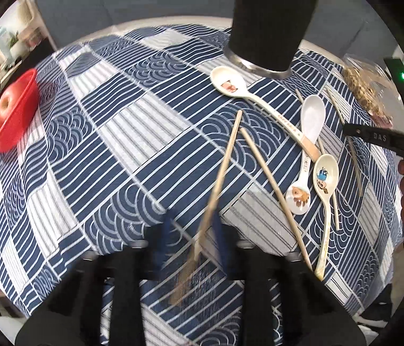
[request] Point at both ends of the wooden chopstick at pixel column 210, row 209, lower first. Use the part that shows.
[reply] column 173, row 304 and column 239, row 109
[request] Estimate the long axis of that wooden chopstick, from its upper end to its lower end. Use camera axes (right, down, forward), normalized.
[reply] [-0.32, 0.89, -0.32]
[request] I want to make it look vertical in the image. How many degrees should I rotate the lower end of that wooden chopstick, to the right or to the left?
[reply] Turn it 19 degrees right
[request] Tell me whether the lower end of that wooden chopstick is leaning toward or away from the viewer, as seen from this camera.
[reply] Toward
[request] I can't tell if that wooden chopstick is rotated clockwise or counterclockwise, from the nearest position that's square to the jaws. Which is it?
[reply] CW
